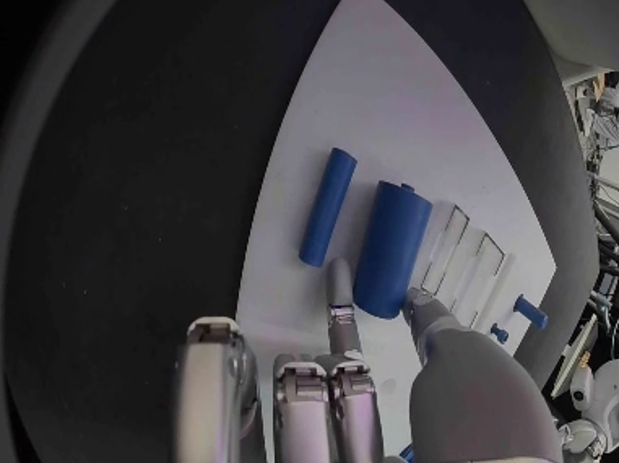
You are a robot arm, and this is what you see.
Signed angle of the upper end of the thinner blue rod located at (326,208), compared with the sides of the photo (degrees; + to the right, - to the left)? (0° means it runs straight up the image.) 19
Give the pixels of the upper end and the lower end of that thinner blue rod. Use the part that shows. (346,152) and (309,264)
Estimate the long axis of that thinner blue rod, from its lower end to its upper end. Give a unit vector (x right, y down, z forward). [0.34, -0.93, -0.14]
